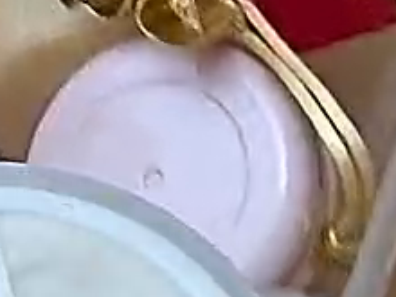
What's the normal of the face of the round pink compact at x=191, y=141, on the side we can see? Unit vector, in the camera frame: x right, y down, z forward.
(-0.34, -0.23, -0.91)
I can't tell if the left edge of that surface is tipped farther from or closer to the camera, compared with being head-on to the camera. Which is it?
Farther from the camera.
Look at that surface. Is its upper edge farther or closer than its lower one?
Farther.
